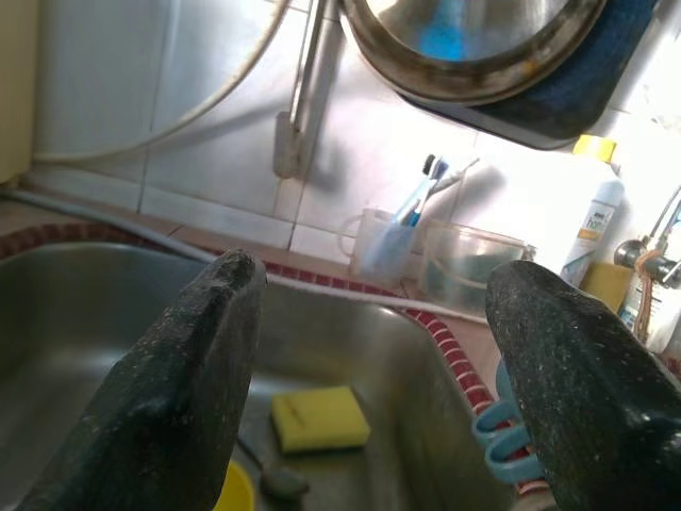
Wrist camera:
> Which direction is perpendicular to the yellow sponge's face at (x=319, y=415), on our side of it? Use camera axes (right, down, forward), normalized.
x=0.21, y=-0.84, z=-0.50
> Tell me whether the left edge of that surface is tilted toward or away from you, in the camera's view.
toward
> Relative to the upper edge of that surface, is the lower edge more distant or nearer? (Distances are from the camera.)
nearer
